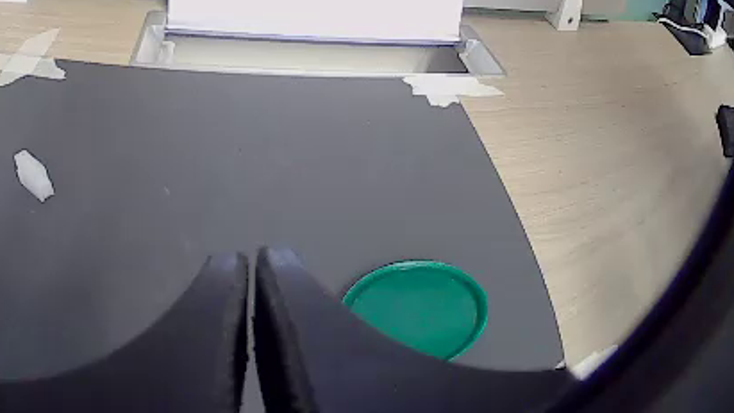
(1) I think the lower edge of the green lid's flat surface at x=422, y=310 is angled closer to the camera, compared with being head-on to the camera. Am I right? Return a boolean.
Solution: true
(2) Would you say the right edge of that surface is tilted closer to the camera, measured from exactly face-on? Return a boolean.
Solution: false
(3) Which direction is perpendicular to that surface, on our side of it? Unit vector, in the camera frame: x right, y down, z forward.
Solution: x=0.16, y=-0.66, z=-0.73
